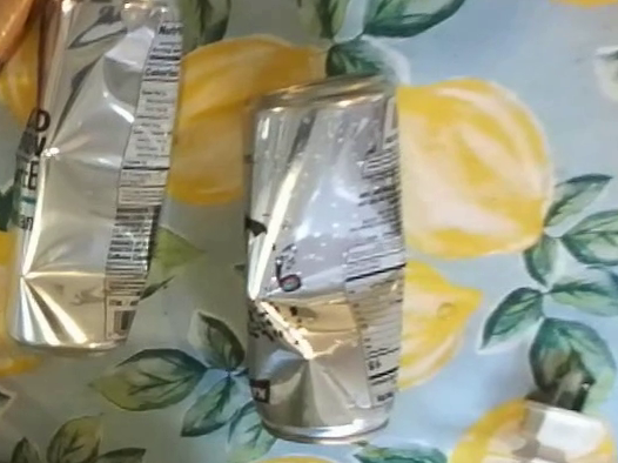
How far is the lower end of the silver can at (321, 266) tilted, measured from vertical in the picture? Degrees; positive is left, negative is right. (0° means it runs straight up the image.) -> 2
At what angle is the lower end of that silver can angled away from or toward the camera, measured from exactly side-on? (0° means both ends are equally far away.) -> 13 deg away.
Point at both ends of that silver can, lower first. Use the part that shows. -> (316, 442) and (327, 79)
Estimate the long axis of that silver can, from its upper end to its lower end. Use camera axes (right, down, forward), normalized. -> x=0.02, y=0.98, z=0.19
